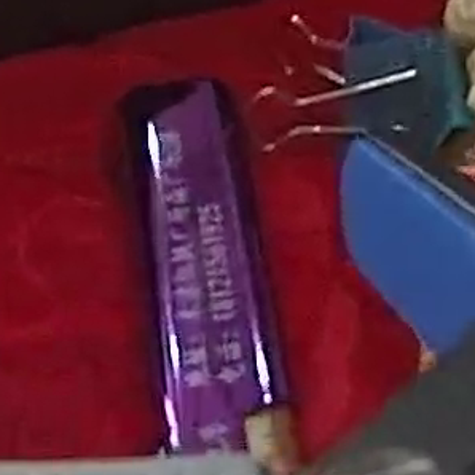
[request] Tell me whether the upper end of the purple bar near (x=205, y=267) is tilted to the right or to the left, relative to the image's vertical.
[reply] left
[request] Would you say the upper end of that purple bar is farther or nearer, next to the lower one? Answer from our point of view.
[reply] farther
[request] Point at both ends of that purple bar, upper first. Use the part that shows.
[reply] (x=169, y=81) and (x=238, y=451)
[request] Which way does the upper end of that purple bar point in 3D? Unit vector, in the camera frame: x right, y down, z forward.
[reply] x=-0.18, y=-0.80, z=0.57
